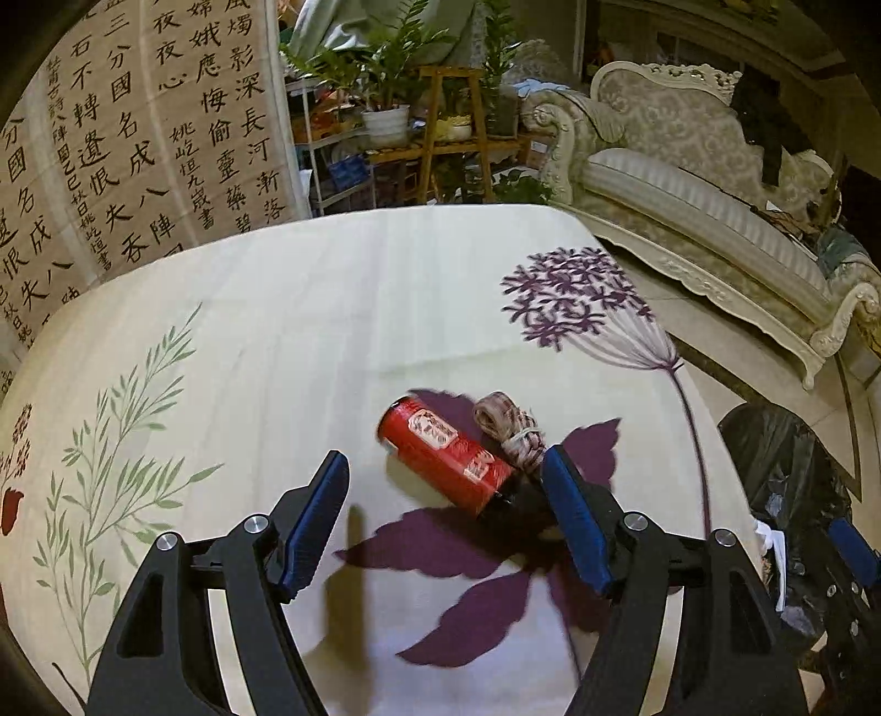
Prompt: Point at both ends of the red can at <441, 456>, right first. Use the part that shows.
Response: <496, 500> and <386, 411>

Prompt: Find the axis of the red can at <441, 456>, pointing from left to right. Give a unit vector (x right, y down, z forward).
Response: [0.75, 0.53, -0.39]

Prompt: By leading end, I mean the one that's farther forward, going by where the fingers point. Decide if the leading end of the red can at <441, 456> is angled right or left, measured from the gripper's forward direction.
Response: Left.

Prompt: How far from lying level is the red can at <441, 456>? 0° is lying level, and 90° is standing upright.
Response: 4°.

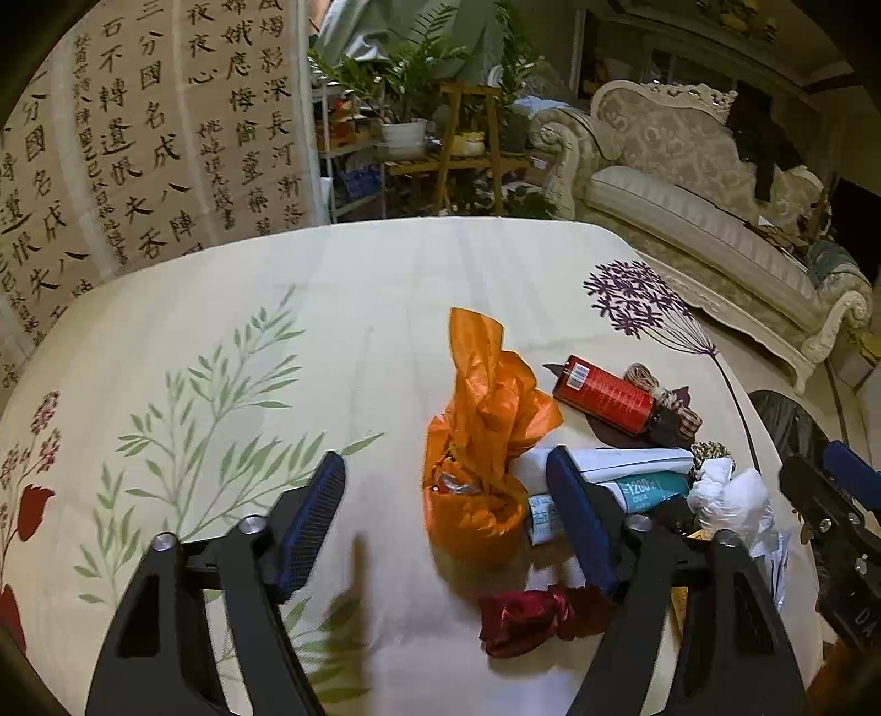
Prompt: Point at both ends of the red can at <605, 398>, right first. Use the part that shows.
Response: <651, 419> and <559, 377>

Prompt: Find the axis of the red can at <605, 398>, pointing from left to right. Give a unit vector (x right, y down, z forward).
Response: [0.85, 0.38, -0.37]

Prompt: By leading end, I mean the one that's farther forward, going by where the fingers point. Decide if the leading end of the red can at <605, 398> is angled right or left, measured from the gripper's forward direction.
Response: Left.

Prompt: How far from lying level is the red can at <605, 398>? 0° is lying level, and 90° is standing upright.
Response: 1°.

